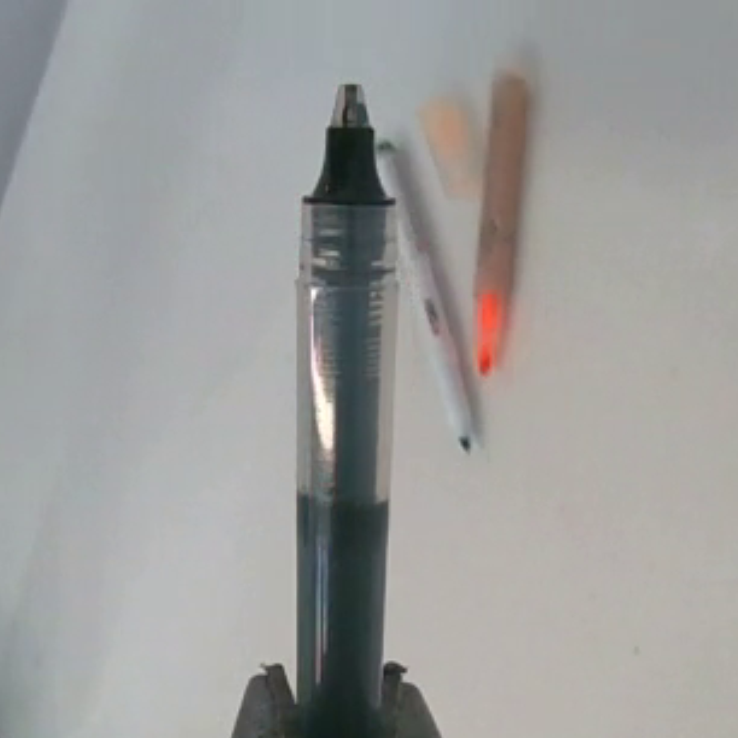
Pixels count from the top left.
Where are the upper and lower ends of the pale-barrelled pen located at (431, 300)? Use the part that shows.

(392, 139) and (468, 452)

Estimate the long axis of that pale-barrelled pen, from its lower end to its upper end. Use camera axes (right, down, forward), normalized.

[-0.16, -0.79, 0.58]

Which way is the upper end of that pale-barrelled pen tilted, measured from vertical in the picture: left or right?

Left.

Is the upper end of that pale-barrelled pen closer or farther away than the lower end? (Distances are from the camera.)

Farther away.

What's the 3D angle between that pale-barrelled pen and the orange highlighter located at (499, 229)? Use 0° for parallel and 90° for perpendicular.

23°.

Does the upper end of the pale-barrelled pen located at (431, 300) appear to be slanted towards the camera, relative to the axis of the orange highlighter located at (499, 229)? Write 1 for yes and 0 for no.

0

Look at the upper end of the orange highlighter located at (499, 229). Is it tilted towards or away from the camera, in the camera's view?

Away from the camera.

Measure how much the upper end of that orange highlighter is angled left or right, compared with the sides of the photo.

Right by 5°.

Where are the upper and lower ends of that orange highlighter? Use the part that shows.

(512, 71) and (486, 375)

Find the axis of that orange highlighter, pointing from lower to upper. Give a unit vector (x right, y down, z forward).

[0.10, -0.94, 0.33]

